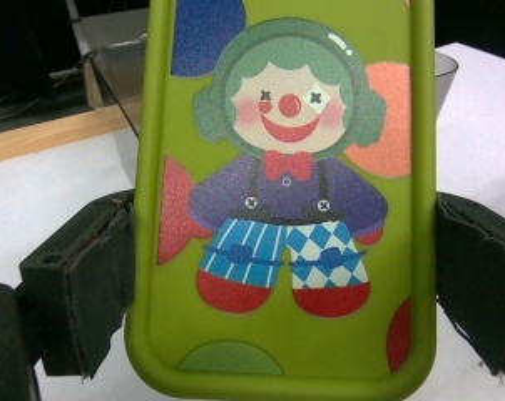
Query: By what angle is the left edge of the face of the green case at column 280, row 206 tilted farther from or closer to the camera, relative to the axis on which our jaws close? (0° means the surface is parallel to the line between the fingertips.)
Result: Farther by 1 deg.
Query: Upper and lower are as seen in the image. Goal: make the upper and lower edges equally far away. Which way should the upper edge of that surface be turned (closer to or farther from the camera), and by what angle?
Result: Turn it closer to the camera by 4 deg.
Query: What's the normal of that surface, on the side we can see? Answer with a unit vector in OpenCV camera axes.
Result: [0.00, -0.08, -1.00]
